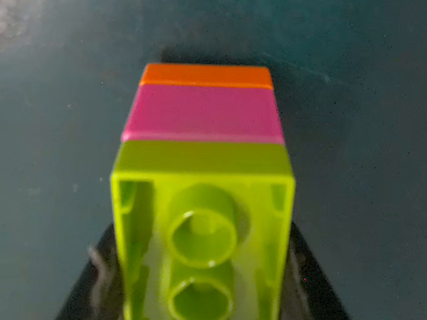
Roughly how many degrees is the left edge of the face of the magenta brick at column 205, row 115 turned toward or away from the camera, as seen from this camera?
4 deg toward the camera.
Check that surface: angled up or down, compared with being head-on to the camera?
Up.
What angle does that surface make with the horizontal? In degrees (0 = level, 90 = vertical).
89 deg.
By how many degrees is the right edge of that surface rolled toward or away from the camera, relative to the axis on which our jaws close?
1 deg away from the camera.
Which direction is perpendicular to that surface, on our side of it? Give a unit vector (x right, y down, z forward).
x=0.05, y=-0.77, z=-0.63
